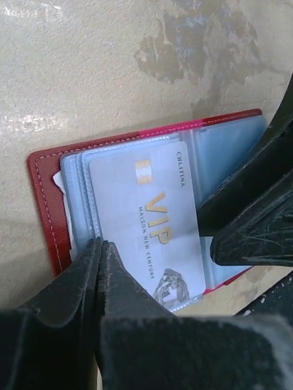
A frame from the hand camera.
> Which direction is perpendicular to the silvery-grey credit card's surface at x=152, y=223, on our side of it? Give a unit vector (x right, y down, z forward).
x=0.51, y=0.04, z=-0.86
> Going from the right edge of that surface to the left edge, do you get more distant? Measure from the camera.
No.
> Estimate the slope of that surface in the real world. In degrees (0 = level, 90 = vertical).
10 degrees.
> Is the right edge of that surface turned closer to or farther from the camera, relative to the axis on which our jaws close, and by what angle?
Farther from the camera by 25 degrees.
